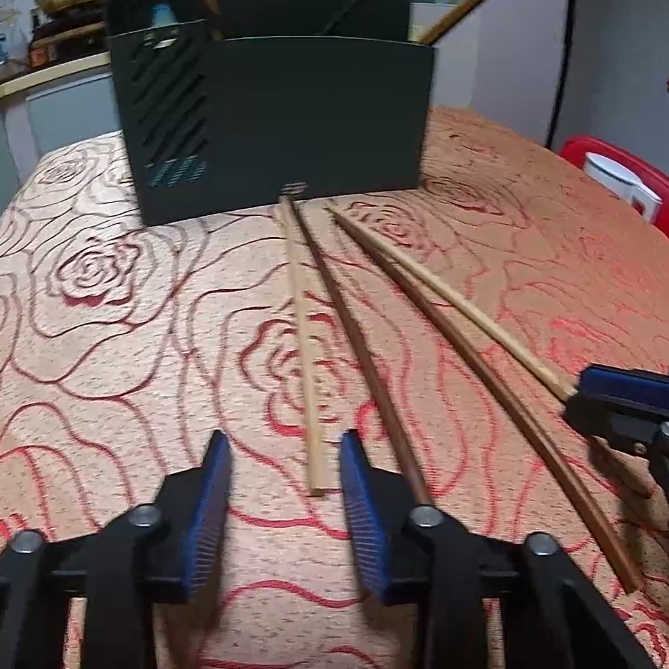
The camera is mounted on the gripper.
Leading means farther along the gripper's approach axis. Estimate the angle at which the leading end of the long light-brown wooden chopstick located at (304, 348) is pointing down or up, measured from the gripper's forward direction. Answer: up by 31 degrees
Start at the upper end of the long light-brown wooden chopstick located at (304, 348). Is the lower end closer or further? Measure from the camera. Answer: closer
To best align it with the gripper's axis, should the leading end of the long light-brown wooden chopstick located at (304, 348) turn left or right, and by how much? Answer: turn it right by 3 degrees
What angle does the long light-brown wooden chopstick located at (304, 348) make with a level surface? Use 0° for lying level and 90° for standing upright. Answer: 0 degrees
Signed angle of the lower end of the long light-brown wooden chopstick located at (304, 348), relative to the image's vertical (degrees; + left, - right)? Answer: -7
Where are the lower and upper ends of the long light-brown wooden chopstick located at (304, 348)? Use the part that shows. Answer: (320, 495) and (286, 202)
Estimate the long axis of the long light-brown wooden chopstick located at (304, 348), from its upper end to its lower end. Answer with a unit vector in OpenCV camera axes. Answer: [0.14, 0.71, -0.69]
